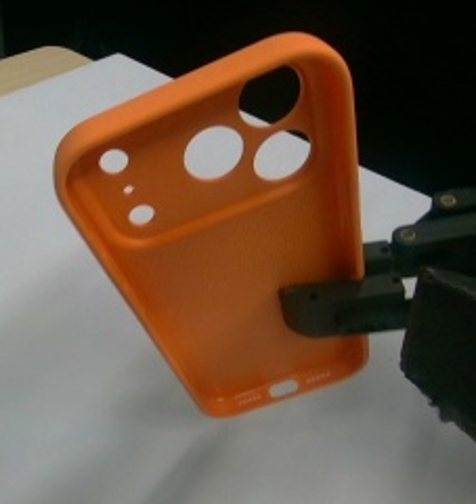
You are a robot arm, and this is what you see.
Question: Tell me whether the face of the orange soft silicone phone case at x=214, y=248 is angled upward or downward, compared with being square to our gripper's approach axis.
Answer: Down.

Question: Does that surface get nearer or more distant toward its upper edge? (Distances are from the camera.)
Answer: Nearer.

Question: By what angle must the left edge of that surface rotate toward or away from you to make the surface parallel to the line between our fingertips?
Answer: Turn it 7° away from me.

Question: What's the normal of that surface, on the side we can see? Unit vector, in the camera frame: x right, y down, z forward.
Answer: (0.28, 0.64, -0.72)

